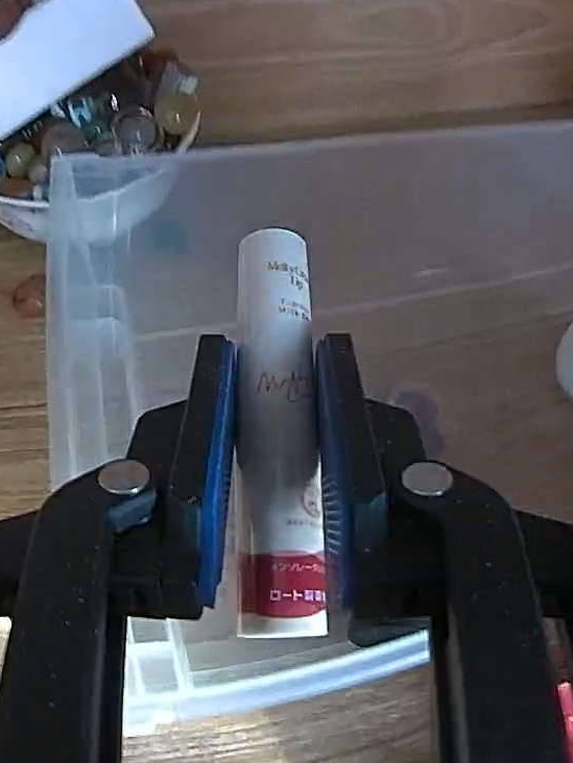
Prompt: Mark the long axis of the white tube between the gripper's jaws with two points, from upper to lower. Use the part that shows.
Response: column 271, row 228 and column 284, row 636

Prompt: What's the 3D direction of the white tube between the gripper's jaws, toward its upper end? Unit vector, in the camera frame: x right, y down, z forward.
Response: x=-0.04, y=-0.94, z=0.33

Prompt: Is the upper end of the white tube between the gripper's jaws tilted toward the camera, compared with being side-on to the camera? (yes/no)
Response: No

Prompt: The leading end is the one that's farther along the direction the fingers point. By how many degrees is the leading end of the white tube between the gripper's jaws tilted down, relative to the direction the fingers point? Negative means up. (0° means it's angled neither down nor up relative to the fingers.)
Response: -39

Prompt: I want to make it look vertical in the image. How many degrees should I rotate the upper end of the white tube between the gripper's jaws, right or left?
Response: Turn it 2 degrees right

